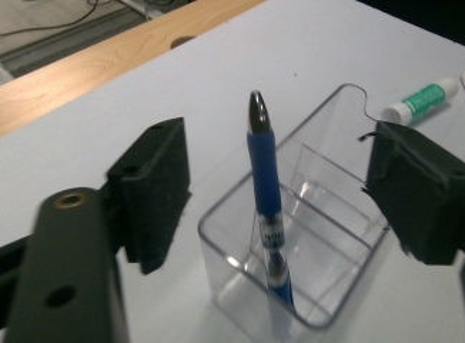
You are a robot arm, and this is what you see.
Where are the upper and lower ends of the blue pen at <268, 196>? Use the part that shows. <255, 91> and <281, 306>
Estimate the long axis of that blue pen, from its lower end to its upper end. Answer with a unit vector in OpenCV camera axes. [-0.15, -0.90, -0.40]
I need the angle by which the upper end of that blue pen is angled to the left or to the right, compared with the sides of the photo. 7 degrees left
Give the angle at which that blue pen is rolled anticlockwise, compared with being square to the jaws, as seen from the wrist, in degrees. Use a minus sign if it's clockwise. 7
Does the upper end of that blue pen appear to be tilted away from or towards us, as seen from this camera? towards
